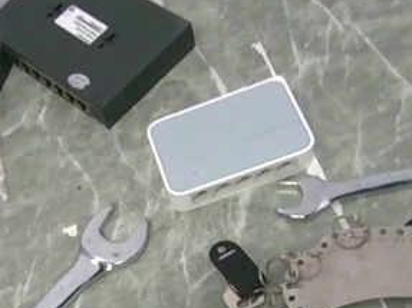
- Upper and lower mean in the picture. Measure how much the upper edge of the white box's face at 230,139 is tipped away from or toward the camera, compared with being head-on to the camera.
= 37 degrees away
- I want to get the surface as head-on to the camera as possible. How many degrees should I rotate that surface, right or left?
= turn it 4 degrees right
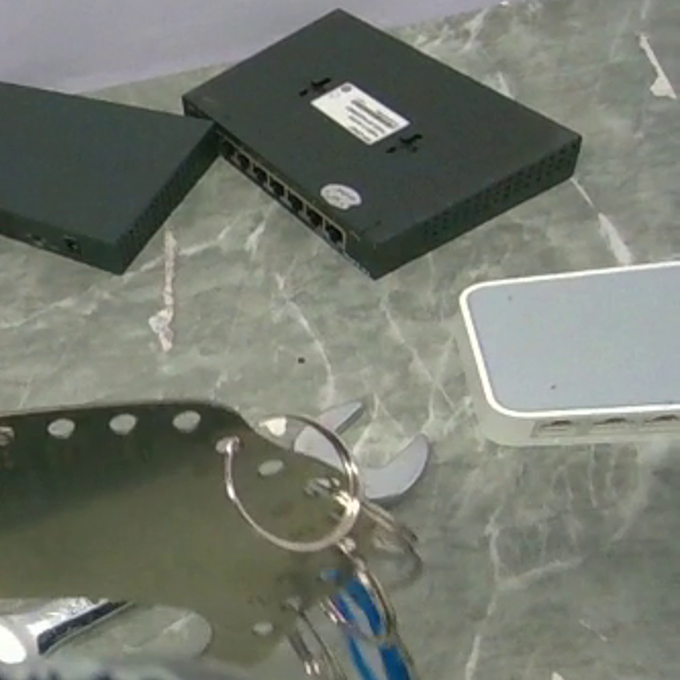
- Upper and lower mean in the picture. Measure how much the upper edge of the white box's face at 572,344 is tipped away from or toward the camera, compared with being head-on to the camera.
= 37 degrees away
